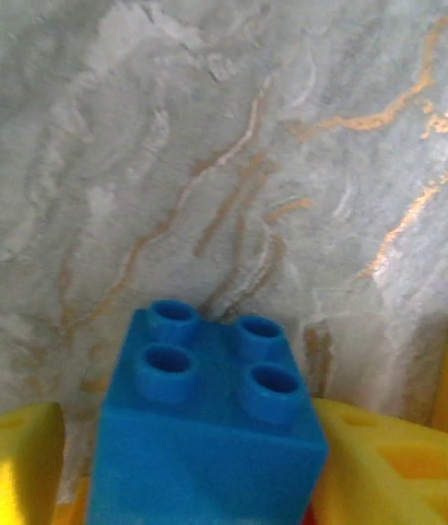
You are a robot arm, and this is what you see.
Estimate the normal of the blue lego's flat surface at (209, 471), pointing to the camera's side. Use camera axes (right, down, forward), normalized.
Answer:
(0.08, 0.34, -0.94)
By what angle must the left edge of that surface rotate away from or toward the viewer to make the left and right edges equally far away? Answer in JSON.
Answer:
{"turn": "away", "degrees": 3}
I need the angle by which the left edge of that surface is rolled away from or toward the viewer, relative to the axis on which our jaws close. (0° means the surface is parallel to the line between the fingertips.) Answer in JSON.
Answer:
{"direction": "away", "degrees": 1}
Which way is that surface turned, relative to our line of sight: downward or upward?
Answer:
down
